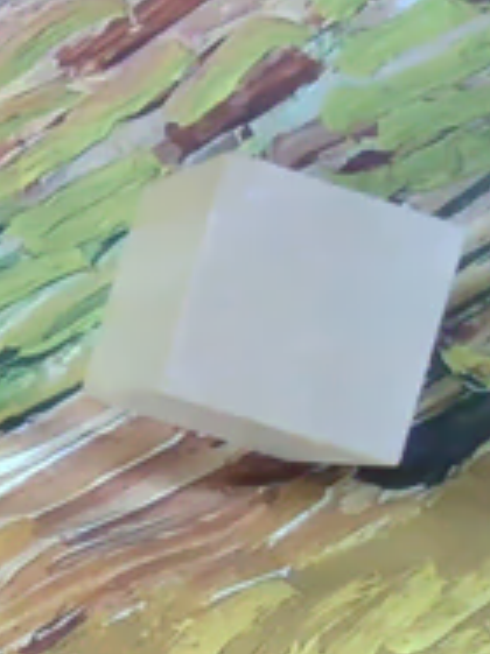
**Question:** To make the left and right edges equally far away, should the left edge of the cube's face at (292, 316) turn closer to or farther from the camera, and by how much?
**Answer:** Turn it 24 deg farther from the camera.

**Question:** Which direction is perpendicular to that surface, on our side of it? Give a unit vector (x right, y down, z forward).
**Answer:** x=0.39, y=-0.05, z=-0.92

